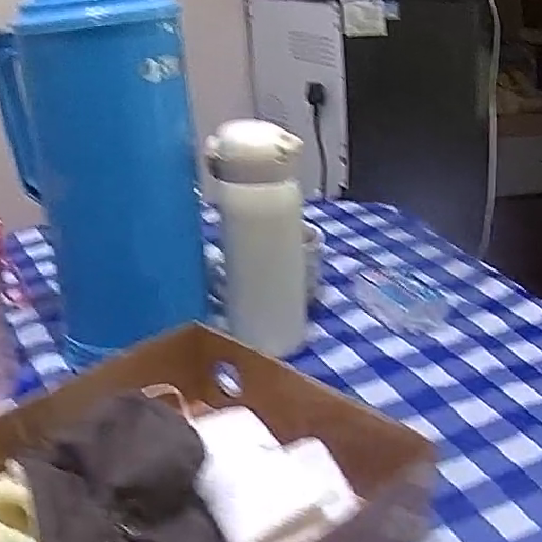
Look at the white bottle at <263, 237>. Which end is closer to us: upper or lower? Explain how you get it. Ends: upper <244, 119>; lower <277, 356>
Axis, lower to upper (right, down, forward): (-0.10, -0.92, -0.38)
Result: upper
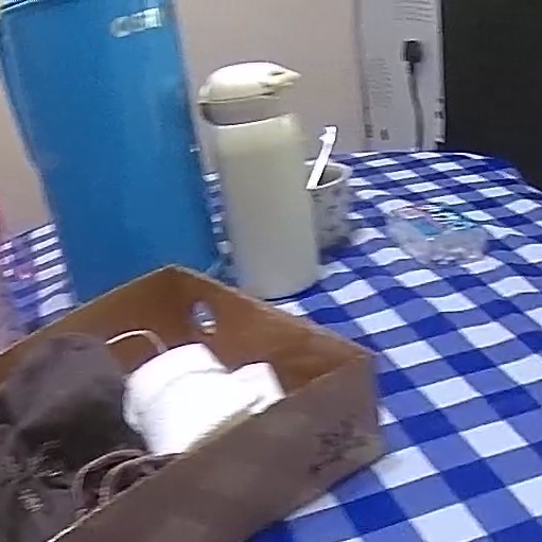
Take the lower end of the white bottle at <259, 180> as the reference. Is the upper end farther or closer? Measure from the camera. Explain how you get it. Ends: upper <235, 65>; lower <286, 296>
Axis, lower to upper (right, down, forward): (-0.22, -0.90, -0.38)
Result: closer
